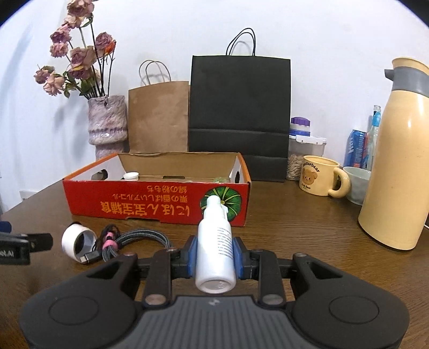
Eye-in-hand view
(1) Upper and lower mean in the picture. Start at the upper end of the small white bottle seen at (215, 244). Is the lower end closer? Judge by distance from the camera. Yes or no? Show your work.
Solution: Ends: lower (215, 293); upper (216, 195)
Axis, upper to lower (right, down, forward): x=-0.02, y=0.38, z=-0.93
Result: Yes.
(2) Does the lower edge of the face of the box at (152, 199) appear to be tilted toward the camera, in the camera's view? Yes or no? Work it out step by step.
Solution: Normal (right, down, forward): x=-0.04, y=0.35, z=-0.94
Result: No.
